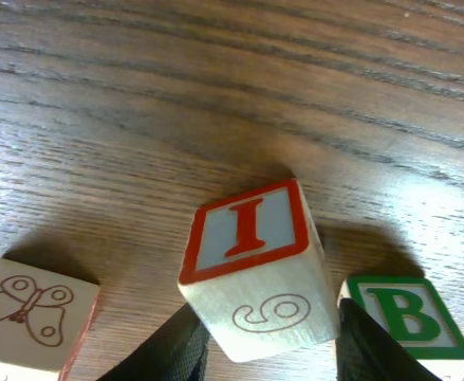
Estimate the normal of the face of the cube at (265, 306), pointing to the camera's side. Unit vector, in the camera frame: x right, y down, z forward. x=-0.05, y=0.46, z=-0.89
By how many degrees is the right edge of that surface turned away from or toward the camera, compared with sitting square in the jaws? away from the camera by 3 degrees
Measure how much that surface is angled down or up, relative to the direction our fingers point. down by 3 degrees
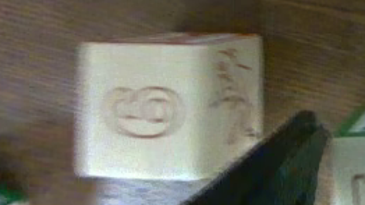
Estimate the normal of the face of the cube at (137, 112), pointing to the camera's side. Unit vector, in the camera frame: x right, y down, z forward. x=-0.54, y=0.19, z=-0.82
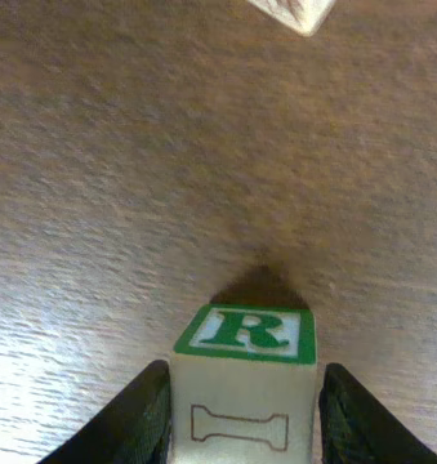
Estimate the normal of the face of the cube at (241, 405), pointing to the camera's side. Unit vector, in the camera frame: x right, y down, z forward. x=-0.18, y=0.17, z=-0.97
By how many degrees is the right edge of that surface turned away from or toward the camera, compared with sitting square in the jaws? toward the camera by 6 degrees
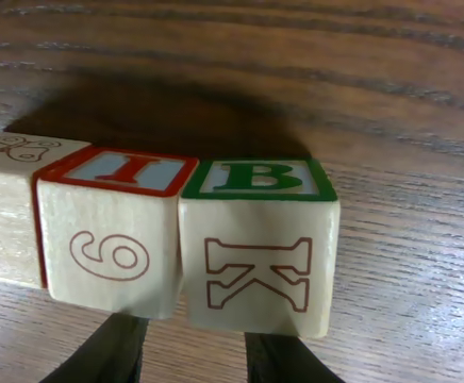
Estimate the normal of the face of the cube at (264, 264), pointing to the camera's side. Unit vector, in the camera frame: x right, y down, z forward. x=-0.06, y=0.31, z=-0.95
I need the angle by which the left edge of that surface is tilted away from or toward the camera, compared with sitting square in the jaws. away from the camera by 9 degrees
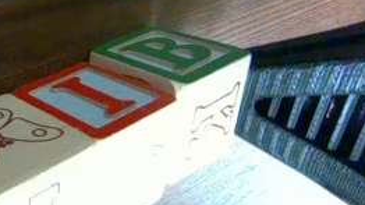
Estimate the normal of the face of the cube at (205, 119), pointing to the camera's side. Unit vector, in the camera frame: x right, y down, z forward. x=0.84, y=0.32, z=-0.43
